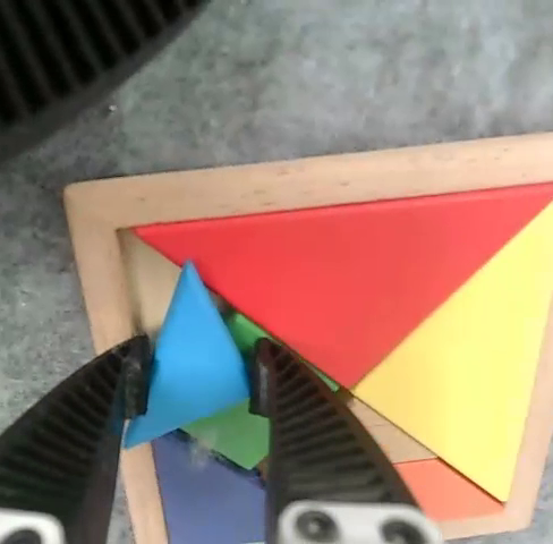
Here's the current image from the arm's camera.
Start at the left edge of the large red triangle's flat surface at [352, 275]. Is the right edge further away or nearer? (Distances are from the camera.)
Further away

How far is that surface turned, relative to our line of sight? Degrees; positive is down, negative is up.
24

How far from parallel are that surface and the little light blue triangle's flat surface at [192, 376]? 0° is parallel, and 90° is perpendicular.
11 degrees

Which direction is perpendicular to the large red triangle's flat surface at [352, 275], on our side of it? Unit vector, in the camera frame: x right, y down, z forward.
(0.26, 0.36, -0.89)

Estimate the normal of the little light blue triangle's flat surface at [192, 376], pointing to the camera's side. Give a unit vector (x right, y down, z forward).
(0.11, 0.25, -0.96)

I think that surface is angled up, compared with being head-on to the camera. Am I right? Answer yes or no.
No

